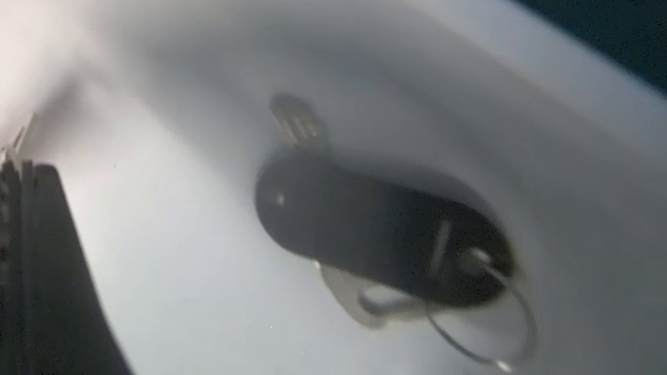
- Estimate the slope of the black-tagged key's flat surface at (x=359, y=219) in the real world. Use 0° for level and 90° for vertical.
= 7 deg.
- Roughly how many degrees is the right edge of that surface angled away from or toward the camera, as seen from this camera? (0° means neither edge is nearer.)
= 13 deg away.
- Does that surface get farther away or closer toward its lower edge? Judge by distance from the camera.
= Farther away.
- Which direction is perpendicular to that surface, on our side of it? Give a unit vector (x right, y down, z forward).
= x=0.18, y=0.36, z=-0.92
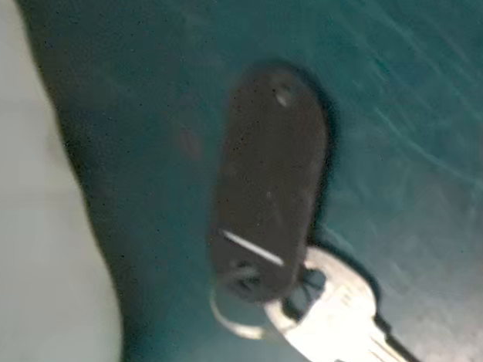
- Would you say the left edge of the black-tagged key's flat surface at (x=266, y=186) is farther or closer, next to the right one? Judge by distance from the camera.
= Farther.
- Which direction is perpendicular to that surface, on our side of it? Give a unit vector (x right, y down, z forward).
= x=-0.64, y=0.06, z=-0.77
